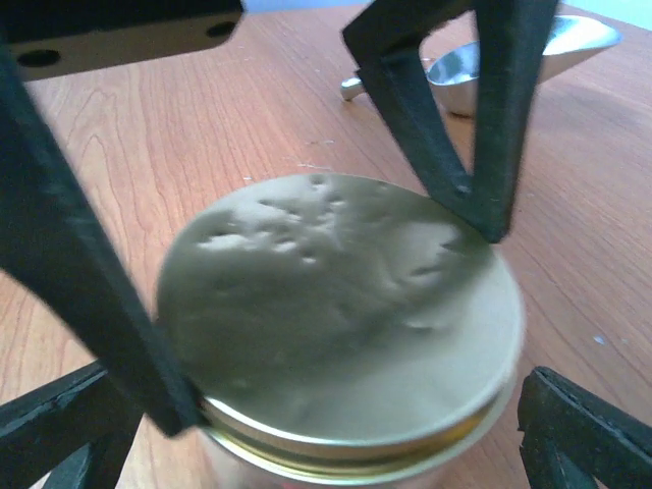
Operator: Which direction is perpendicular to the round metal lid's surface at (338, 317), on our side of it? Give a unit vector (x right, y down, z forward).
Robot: (0.01, -0.77, -0.63)
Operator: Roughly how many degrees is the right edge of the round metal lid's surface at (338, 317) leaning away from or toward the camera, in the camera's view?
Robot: Away by 2 degrees.
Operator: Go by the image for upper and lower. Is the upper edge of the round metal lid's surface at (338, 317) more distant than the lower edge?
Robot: Yes.
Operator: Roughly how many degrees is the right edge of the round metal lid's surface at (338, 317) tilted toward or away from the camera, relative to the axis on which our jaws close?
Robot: Away by 1 degree.
